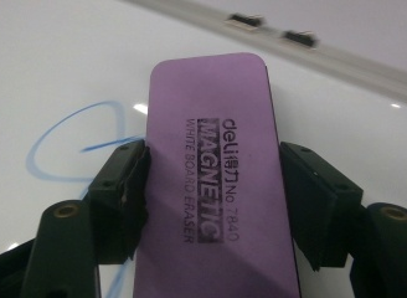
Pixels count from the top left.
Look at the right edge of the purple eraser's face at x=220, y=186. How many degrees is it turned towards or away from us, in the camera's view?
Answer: 0 degrees
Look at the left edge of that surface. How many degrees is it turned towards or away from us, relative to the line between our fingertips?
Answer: 7 degrees away
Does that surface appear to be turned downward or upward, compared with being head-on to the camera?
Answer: up
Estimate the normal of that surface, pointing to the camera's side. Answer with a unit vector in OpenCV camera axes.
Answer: x=-0.06, y=-0.36, z=-0.93
